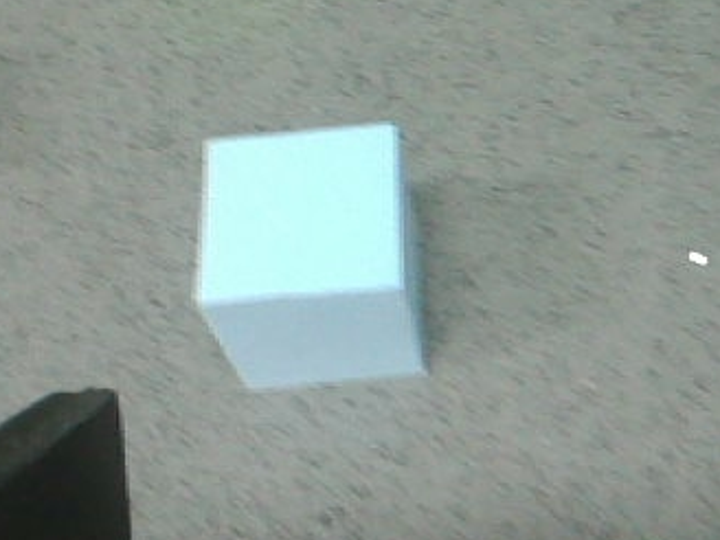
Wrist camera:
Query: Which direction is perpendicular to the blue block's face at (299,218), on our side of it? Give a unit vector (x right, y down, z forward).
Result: (-0.15, -0.50, -0.85)
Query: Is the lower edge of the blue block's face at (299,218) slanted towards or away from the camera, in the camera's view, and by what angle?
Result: 33 degrees towards
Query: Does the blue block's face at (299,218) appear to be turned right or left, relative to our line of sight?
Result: left
